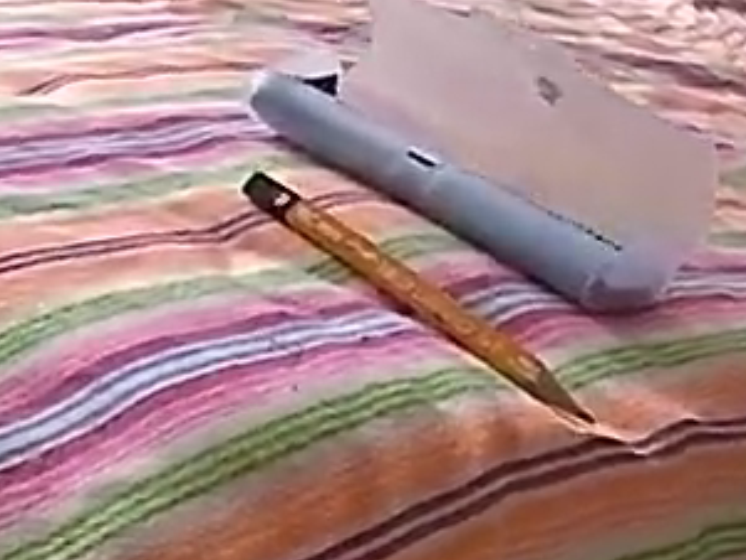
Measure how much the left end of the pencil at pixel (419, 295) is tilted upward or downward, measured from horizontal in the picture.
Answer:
Upward by 35°.
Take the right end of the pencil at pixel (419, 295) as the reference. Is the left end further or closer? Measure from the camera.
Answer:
Further.
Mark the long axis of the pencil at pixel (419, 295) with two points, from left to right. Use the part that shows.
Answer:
(244, 182) and (587, 418)
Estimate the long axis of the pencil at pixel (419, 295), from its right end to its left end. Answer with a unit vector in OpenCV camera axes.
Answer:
(-0.67, -0.45, 0.58)
